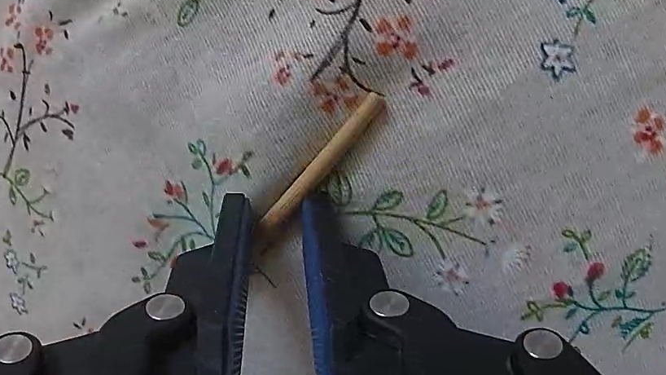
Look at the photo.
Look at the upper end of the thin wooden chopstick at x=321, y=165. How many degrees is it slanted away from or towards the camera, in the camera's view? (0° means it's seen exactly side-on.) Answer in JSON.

{"direction": "towards", "degrees": 18}

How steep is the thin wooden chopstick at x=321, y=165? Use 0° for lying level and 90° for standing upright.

0 degrees

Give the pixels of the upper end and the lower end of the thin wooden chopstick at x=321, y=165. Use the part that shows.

x=381, y=96 and x=260, y=234

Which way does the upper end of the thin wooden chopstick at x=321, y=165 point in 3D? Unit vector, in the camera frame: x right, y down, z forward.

(0.63, -0.71, -0.31)

